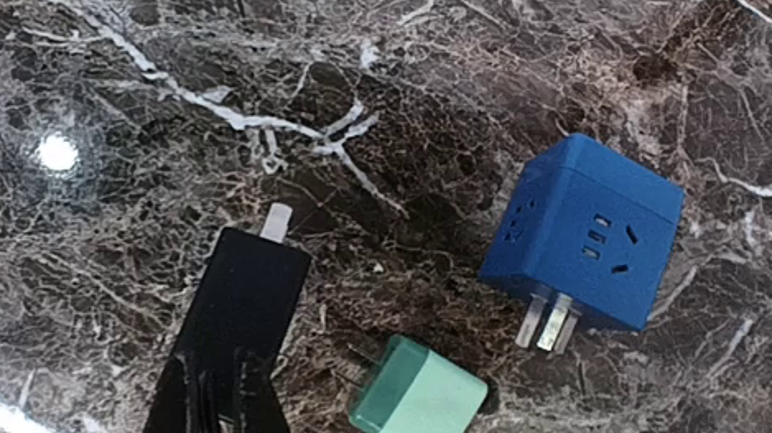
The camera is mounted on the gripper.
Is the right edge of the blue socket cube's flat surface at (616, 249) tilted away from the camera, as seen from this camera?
yes

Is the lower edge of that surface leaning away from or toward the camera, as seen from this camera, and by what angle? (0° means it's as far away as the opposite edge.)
toward the camera by 5 deg

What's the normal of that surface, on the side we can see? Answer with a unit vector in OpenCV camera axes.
x=0.14, y=-0.12, z=-0.98

